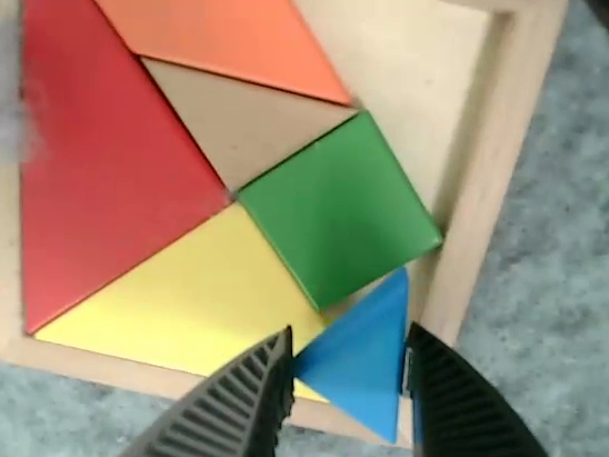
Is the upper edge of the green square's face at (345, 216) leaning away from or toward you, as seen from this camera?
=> Toward
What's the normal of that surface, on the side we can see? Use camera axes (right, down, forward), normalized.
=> x=-0.12, y=0.28, z=-0.95
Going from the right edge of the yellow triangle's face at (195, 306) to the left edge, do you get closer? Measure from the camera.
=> No
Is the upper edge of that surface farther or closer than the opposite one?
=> Closer
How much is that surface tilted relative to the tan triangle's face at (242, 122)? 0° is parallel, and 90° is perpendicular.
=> 1 degree
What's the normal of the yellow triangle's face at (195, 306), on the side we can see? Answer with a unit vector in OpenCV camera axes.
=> x=-0.14, y=0.30, z=-0.94
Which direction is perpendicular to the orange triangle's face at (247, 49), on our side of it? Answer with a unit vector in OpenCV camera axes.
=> x=-0.11, y=0.27, z=-0.95
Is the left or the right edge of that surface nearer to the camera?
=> Right
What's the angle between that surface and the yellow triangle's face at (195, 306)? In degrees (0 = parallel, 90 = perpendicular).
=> 2 degrees
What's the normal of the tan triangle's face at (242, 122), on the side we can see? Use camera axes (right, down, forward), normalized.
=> x=-0.13, y=0.29, z=-0.95
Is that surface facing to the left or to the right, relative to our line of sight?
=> Left
